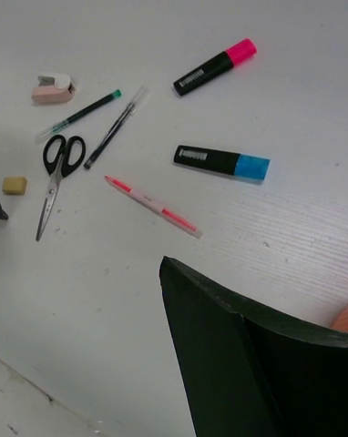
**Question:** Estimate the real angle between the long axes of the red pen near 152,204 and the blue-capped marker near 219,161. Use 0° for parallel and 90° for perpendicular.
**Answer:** 16°

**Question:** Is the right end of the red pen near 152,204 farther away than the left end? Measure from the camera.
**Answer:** No

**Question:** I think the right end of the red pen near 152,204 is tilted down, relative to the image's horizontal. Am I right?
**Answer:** Yes

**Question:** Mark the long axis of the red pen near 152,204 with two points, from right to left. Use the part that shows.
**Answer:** 201,234 and 105,176

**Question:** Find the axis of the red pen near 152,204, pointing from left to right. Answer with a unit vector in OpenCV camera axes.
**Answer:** [0.82, 0.52, -0.25]

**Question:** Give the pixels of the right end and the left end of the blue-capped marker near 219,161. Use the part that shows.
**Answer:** 267,170 and 174,153

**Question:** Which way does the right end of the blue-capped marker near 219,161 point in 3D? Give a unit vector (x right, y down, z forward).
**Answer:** [0.93, 0.26, -0.26]

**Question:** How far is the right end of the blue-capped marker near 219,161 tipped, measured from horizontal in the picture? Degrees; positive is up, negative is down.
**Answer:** -10

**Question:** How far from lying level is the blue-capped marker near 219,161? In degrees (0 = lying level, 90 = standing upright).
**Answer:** 4°

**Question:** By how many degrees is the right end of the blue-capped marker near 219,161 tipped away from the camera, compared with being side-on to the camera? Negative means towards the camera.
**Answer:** -11

